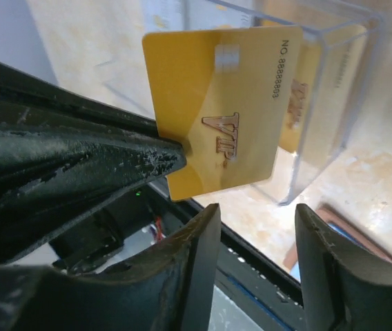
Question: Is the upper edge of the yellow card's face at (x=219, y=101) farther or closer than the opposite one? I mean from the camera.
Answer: closer

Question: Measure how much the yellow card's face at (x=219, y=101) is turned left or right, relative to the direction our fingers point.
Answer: 23° right

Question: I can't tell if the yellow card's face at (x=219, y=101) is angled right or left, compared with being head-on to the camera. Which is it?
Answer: right

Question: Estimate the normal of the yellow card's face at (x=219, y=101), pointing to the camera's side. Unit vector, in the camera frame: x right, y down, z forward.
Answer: [0.24, 0.67, -0.70]

